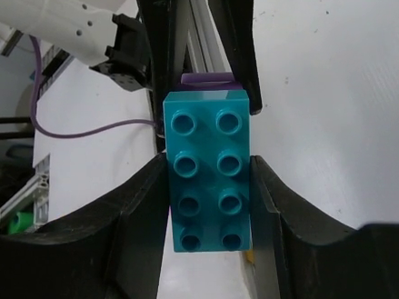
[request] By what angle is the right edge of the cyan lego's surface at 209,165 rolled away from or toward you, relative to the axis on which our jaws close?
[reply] 1° away
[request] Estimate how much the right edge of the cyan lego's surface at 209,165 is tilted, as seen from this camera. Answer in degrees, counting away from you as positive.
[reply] -2
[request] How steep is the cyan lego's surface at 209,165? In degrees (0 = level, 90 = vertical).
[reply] 51°
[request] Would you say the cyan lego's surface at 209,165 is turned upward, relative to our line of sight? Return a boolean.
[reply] false
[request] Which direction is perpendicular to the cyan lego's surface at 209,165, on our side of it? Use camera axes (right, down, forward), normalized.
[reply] x=-0.06, y=0.28, z=-0.96
